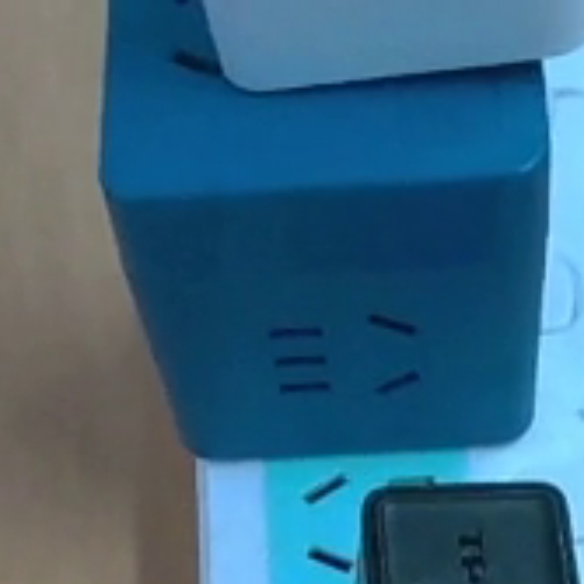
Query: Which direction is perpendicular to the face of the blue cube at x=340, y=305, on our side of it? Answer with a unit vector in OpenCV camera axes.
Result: x=0.04, y=0.74, z=-0.67
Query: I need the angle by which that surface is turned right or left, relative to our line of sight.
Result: Right by 5°.
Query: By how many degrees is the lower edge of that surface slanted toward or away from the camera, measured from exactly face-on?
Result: Away by 49°.
